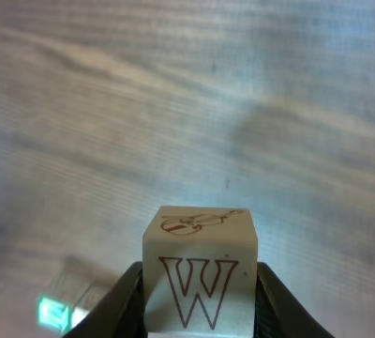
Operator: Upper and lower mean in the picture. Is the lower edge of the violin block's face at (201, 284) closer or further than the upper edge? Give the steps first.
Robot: Normal (right, down, forward): [-0.09, 0.12, -0.99]
Result: further
